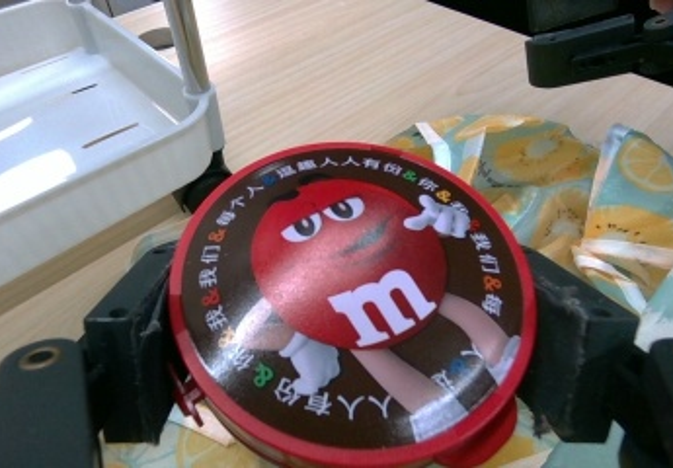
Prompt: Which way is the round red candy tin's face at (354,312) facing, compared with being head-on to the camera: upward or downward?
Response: up

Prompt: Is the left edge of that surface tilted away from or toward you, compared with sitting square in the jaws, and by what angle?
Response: away by 1°

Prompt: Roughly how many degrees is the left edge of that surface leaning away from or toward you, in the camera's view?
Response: toward by 5°

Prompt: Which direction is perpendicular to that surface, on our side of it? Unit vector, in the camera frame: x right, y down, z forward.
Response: x=0.05, y=-0.57, z=-0.82

